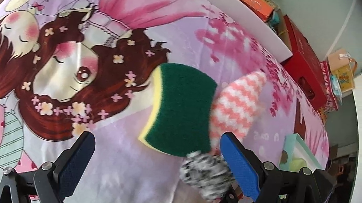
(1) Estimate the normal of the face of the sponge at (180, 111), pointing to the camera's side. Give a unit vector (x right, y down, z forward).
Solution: (0.41, -0.26, -0.88)
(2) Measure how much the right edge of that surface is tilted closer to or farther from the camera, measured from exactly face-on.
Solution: farther by 25 degrees
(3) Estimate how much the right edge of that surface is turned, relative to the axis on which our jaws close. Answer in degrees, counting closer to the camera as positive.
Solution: -15
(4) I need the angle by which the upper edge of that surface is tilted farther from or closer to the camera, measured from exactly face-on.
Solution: farther by 12 degrees
